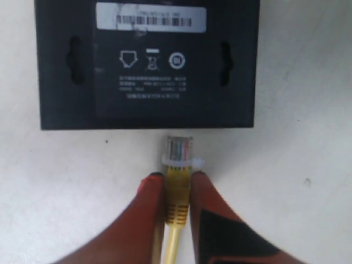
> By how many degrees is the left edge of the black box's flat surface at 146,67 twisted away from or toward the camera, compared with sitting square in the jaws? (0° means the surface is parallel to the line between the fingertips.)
toward by 7°
